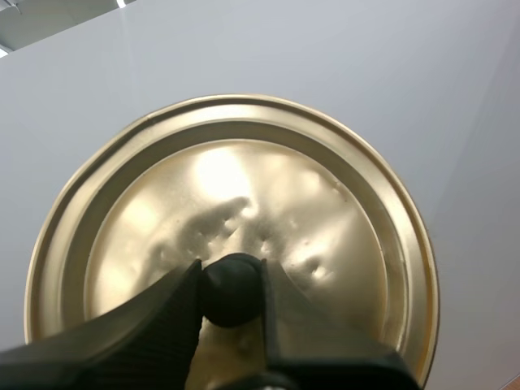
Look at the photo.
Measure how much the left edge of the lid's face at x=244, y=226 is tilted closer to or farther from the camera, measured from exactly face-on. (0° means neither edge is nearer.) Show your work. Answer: Normal (right, down, forward): x=-0.04, y=-0.15, z=-0.99
Result: farther by 5°
